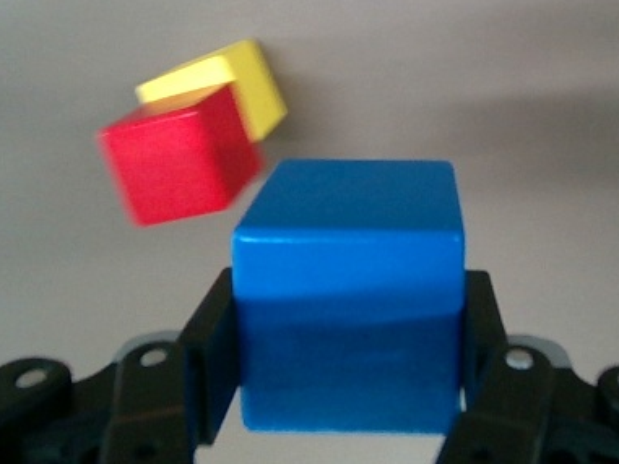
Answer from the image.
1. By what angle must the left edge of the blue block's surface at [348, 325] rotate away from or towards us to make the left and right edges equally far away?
Turn it towards us by 8°.
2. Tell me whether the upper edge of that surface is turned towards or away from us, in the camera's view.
Towards.
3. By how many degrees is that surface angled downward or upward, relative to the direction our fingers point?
0°.
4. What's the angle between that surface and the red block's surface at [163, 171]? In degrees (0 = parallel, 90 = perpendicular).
7°.
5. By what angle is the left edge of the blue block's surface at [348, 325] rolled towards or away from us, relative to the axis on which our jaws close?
Away by 4°.
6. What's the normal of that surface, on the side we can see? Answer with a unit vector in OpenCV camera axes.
(-0.19, 0.35, -0.92)
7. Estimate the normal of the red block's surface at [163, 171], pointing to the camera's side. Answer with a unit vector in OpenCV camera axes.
(-0.26, 0.43, -0.87)
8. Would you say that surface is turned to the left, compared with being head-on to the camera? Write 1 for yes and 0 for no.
1
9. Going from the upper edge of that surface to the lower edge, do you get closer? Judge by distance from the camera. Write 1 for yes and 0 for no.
0
